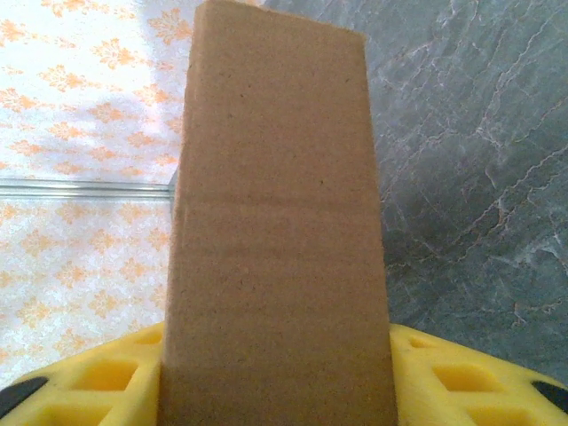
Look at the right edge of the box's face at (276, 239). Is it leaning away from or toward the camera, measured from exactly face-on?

away from the camera

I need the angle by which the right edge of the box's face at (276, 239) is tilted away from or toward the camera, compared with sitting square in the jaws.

15 degrees away from the camera

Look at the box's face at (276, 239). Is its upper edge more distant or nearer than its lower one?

more distant

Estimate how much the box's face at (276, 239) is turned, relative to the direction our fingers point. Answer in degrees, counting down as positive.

-41

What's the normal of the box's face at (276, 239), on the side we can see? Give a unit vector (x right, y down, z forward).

[0.25, -0.25, -0.94]

